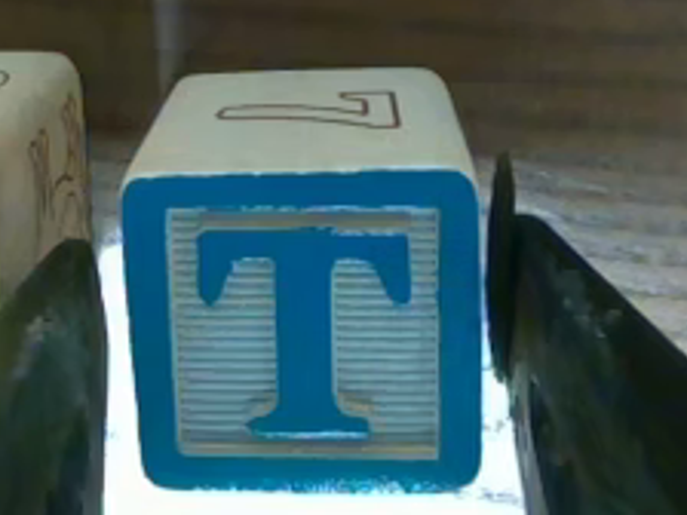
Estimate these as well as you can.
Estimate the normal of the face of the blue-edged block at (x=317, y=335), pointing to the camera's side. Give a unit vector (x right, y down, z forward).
[0.01, 0.34, -0.94]
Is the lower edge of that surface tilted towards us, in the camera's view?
No
